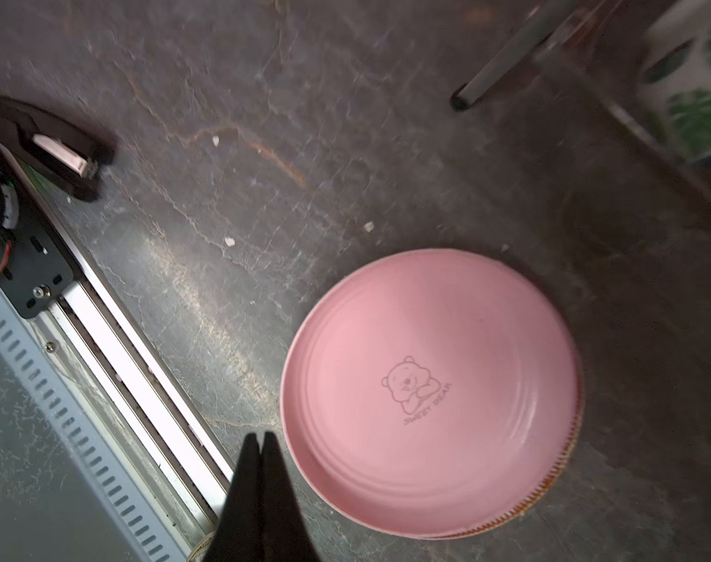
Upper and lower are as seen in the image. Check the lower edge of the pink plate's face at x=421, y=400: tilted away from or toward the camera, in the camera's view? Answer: away
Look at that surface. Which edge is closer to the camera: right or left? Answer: left
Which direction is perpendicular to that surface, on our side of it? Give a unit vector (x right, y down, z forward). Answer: x=0.16, y=0.12, z=-0.98
